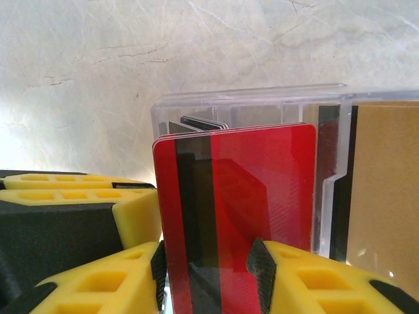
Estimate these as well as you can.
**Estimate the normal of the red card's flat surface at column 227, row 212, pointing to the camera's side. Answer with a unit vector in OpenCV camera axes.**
x=0.12, y=0.22, z=-0.97

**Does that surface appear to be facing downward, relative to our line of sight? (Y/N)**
Y

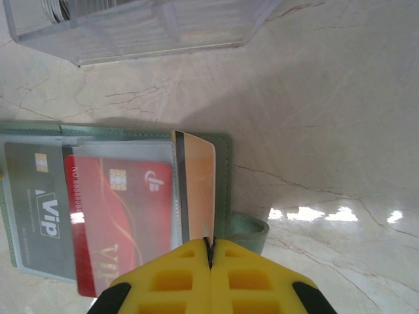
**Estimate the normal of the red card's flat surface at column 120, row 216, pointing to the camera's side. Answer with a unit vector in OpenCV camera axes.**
x=-0.24, y=0.20, z=-0.95

